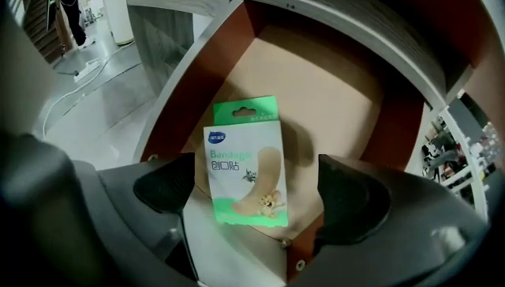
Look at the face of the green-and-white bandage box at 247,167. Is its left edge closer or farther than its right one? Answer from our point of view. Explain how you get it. Normal (right, down, forward): (-0.14, 0.19, -0.97)
Result: farther
